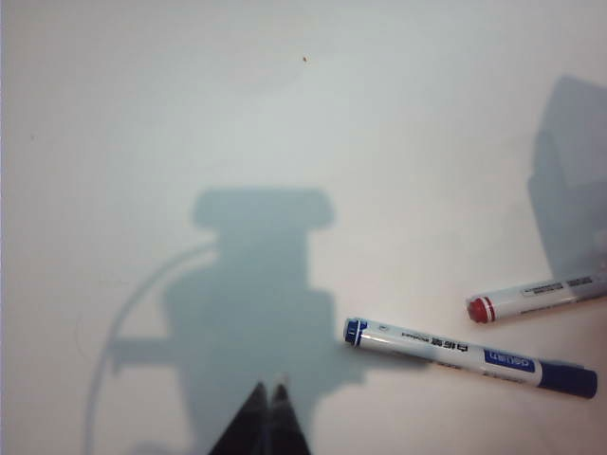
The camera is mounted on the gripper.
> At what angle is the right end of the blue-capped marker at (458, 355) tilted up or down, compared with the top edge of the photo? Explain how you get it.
Ends: right (597, 386); left (344, 328)
Result: 13 degrees down
